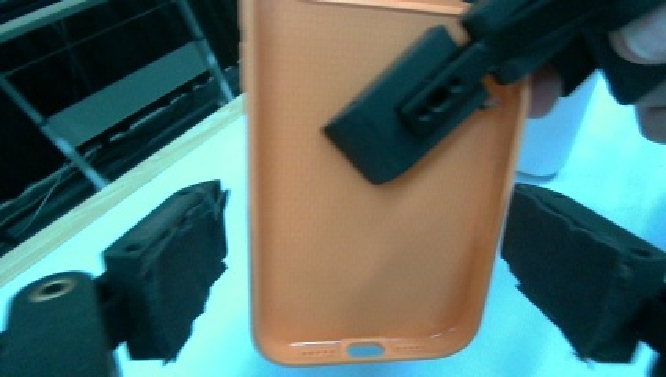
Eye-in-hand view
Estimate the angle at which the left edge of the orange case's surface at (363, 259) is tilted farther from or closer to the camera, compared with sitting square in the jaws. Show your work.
Normal (right, down, forward): (0.04, 0.09, -0.99)
Line between the fingertips: (1.00, 0.00, 0.00)
Result: Closer by 2 deg.

